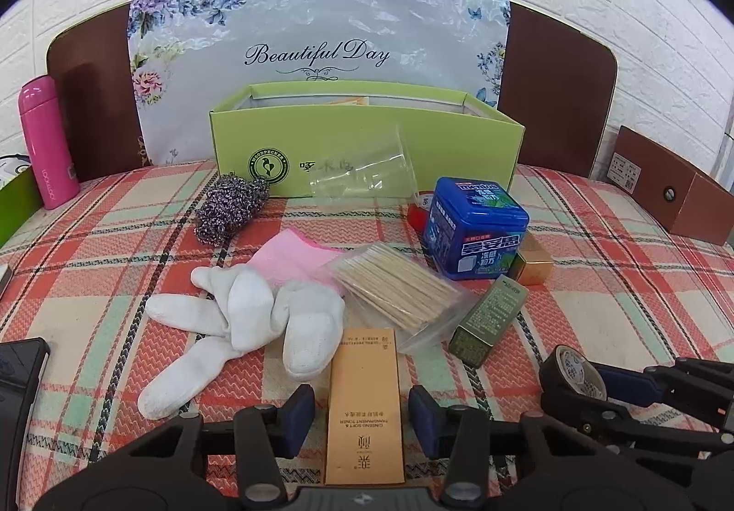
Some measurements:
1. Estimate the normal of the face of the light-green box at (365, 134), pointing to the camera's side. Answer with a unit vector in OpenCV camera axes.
x=0.09, y=0.62, z=-0.78
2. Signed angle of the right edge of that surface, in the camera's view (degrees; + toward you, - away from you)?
-5
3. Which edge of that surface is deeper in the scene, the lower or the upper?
Lower
